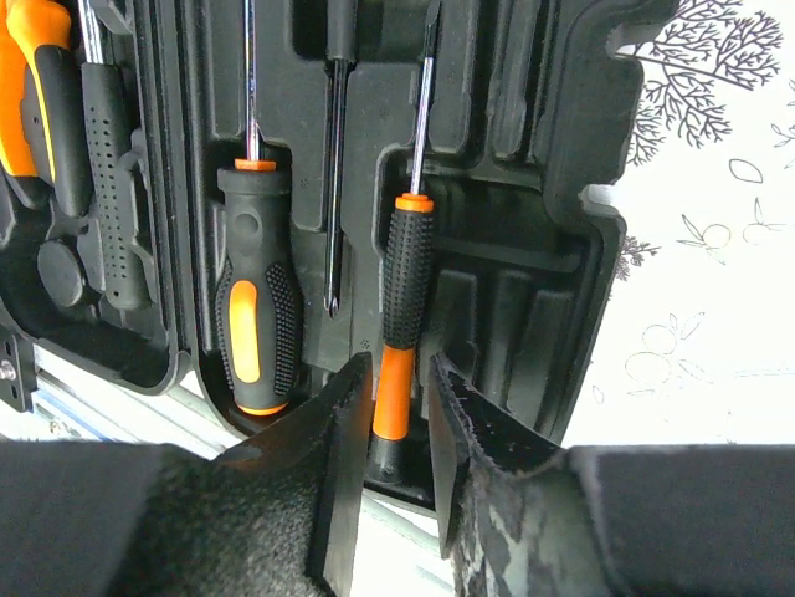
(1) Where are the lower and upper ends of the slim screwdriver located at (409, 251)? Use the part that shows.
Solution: (386, 479) and (434, 0)
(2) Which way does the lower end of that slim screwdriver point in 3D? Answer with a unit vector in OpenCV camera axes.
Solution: [-0.09, 0.96, 0.28]
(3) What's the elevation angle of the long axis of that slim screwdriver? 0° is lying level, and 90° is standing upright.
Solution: 0 degrees
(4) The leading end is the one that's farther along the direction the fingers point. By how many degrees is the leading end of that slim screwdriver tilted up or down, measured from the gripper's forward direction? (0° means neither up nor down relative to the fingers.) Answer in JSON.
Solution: {"direction": "up", "degrees": 57}
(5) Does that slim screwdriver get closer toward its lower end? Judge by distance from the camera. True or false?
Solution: false
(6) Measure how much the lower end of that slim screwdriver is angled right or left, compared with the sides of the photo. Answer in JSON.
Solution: {"direction": "left", "degrees": 6}
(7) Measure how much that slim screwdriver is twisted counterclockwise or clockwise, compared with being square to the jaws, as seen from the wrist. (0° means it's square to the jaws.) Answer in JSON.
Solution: {"direction": "clockwise", "degrees": 7}
